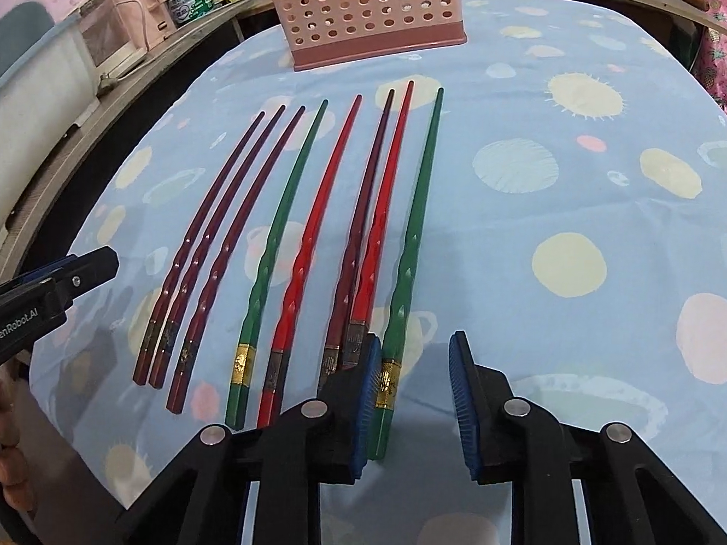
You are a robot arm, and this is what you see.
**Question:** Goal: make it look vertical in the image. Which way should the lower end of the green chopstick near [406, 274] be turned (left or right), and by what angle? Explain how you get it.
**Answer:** Ends: lower [374, 460]; upper [440, 87]
Result: turn it right by 10°

